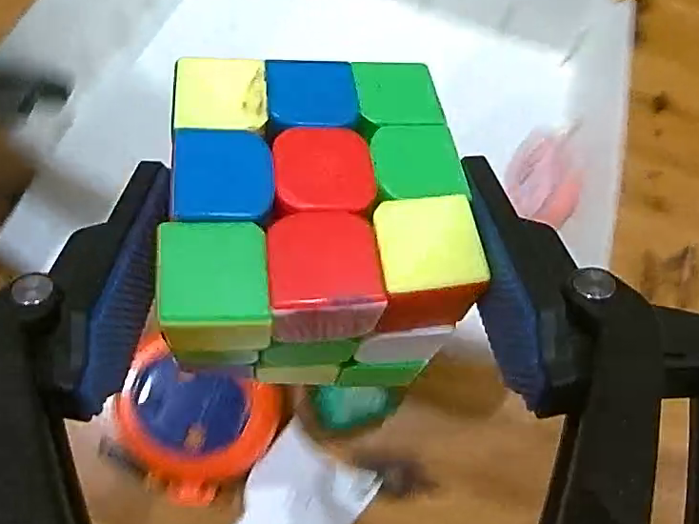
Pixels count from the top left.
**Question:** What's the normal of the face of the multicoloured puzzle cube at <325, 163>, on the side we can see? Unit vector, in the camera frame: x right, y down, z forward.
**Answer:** (0.11, -0.42, -0.90)

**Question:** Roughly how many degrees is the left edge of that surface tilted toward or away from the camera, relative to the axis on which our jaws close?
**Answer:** Toward the camera by 3 degrees

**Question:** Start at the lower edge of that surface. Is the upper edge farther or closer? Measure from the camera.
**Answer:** Farther

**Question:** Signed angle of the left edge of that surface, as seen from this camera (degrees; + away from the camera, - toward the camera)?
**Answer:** -5

